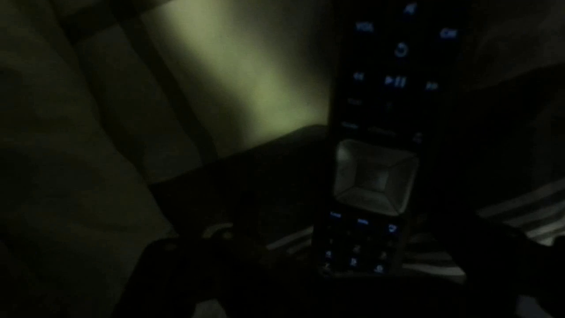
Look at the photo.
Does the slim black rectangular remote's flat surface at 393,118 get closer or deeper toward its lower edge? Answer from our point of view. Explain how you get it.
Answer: Normal (right, down, forward): x=-0.37, y=0.42, z=-0.83
Result: deeper
